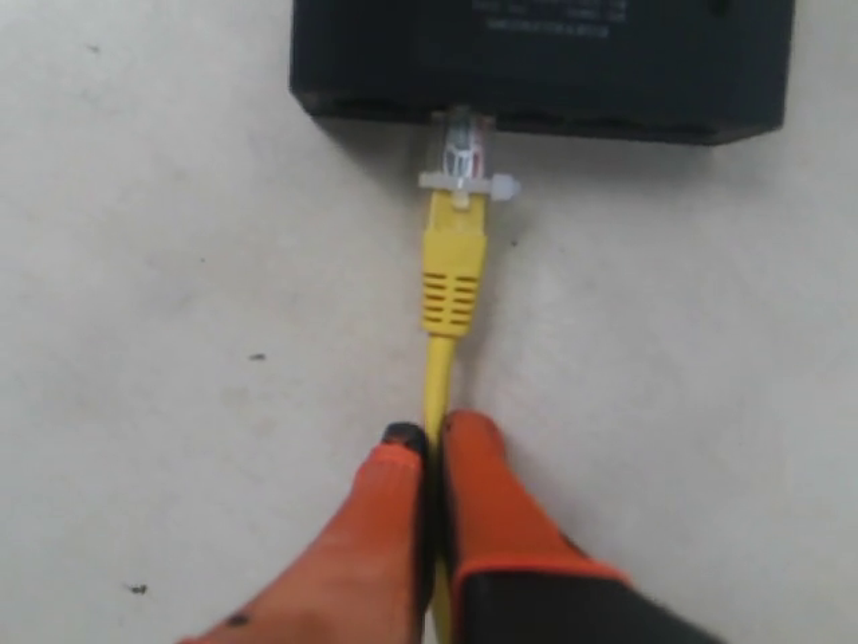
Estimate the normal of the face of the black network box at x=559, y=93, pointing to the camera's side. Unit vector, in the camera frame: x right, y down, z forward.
x=0.11, y=0.17, z=-0.98
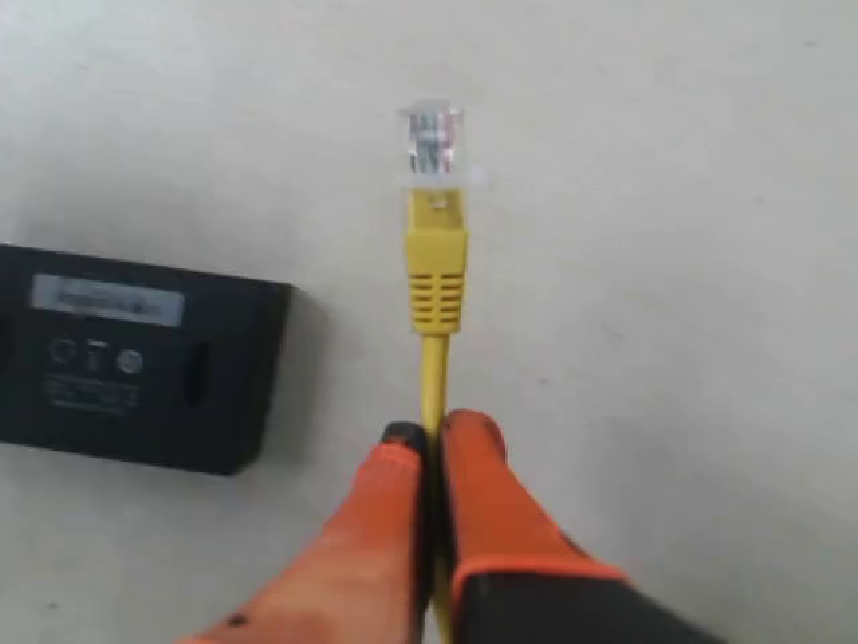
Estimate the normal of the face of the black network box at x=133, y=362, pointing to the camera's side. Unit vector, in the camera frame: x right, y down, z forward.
x=-0.04, y=0.05, z=-1.00
